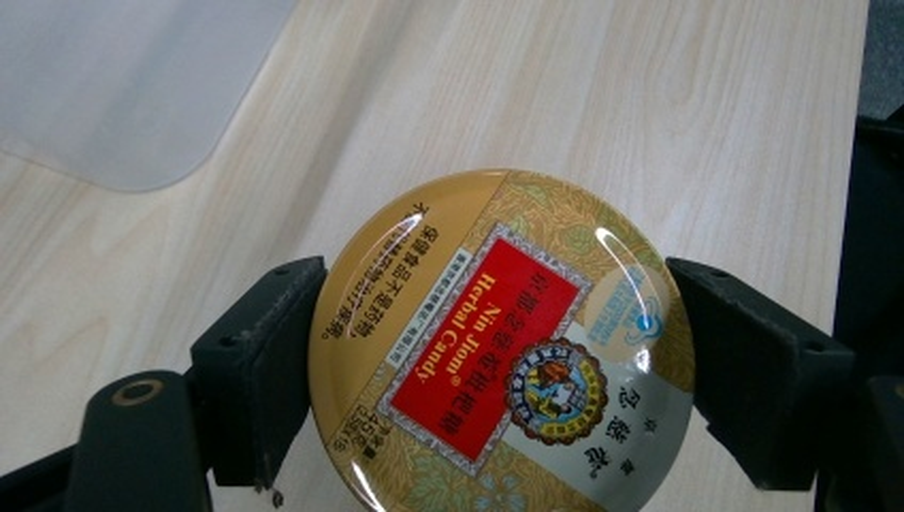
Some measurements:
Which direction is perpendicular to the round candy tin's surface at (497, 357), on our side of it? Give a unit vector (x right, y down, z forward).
[0.00, -0.14, -0.99]
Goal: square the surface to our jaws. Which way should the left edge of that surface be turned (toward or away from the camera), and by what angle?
0°
